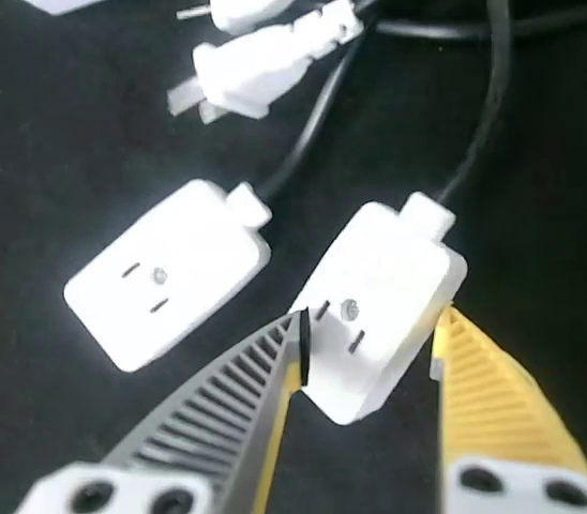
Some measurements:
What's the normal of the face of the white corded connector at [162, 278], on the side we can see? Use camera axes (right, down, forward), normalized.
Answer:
[-0.12, 0.05, -0.99]
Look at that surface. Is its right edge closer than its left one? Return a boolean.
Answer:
True
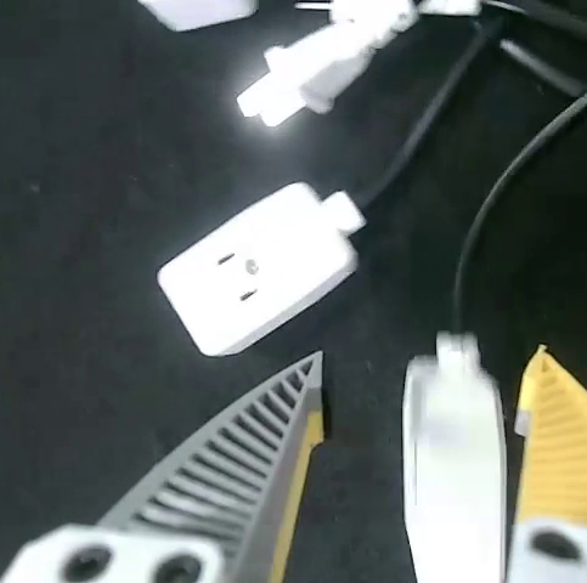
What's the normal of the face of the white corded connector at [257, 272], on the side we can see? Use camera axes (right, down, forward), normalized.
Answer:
[-0.21, -0.07, -0.98]
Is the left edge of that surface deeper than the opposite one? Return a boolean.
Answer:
True
